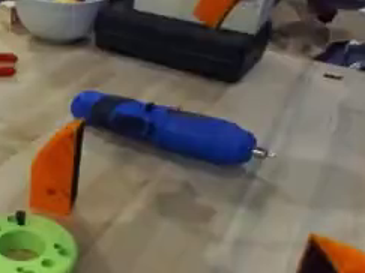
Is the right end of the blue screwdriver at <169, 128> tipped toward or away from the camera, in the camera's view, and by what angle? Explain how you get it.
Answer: Ends: right <272, 158>; left <72, 100>
Axis, left to right (right, down, forward): (0.92, 0.29, -0.25)
Result: Toward by 16°
